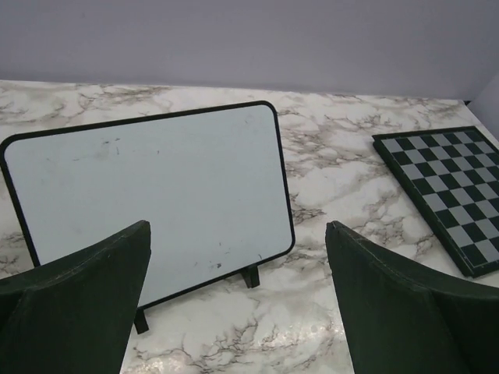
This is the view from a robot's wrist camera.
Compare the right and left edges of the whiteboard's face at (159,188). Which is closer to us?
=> The left edge
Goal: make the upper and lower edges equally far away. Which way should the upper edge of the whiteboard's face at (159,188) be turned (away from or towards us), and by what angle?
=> Turn it away from us by 6 degrees
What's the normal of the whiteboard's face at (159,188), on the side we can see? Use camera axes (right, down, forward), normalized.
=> (0.45, 0.09, -0.89)
